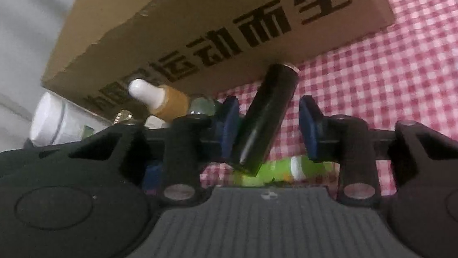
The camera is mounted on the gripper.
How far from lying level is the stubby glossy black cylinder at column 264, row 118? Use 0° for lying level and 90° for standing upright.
12°

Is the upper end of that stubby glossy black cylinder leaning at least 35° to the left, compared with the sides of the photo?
no

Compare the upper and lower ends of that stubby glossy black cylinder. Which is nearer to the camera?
lower

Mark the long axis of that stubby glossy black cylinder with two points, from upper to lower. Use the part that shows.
column 286, row 64 and column 240, row 171

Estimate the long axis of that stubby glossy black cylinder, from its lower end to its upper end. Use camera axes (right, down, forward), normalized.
(0.41, -0.87, 0.27)

